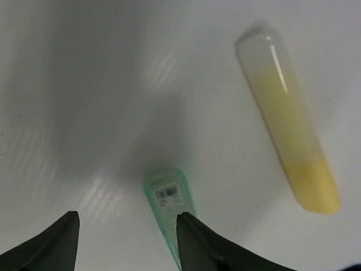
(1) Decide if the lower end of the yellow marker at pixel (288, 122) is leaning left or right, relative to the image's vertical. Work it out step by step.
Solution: Ends: lower (325, 214); upper (250, 30)
Result: Right
